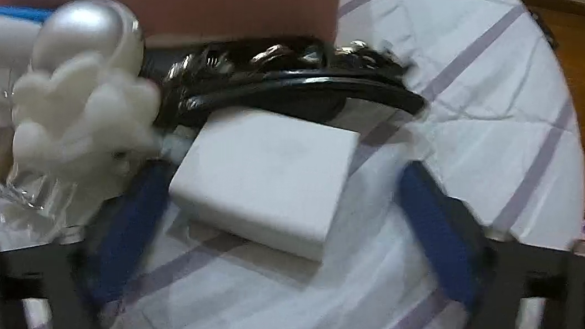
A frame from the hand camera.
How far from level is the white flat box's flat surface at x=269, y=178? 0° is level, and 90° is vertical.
2 deg

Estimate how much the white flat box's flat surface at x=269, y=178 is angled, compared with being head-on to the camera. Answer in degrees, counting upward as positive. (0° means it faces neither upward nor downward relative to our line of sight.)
25

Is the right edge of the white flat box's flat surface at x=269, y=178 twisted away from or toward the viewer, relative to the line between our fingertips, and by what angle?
toward the viewer by 4 deg

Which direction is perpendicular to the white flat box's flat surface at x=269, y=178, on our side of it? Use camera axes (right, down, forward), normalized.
x=-0.03, y=-0.45, z=-0.89

